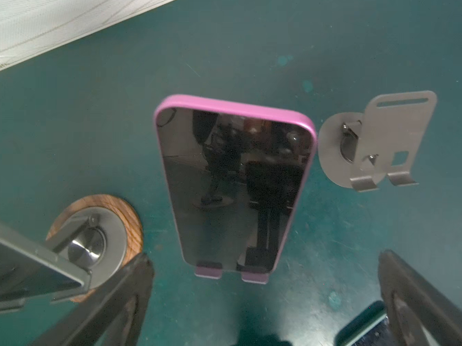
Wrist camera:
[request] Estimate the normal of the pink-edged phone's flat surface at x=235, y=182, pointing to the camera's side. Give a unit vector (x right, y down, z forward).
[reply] [-0.14, 0.75, -0.64]
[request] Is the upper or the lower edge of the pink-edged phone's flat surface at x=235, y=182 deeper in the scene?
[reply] The lower edge
